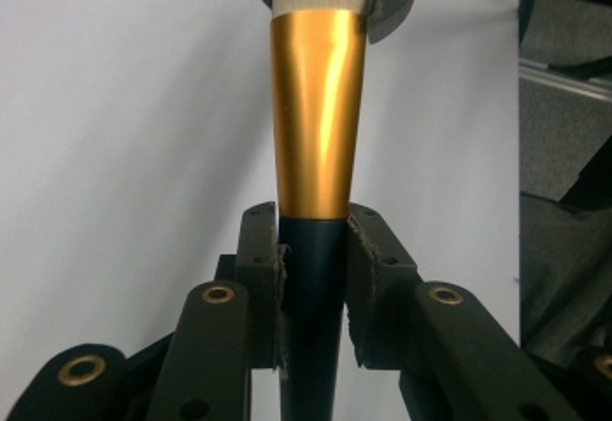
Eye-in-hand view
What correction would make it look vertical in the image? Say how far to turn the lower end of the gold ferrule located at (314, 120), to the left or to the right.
Turn it 1° right.
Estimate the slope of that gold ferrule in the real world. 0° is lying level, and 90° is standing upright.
47°.
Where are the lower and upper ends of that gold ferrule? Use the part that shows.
(312, 218) and (316, 10)
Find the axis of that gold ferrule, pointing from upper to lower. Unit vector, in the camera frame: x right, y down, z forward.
x=-0.01, y=0.94, z=0.33
